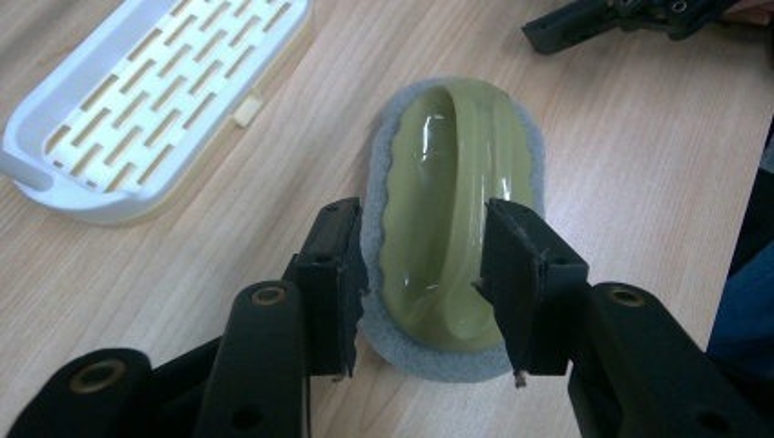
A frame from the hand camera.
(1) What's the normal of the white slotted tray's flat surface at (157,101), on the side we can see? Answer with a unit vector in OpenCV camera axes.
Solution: [0.06, -0.29, -0.96]
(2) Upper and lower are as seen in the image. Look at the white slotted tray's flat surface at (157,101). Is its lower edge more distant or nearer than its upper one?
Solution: Nearer.
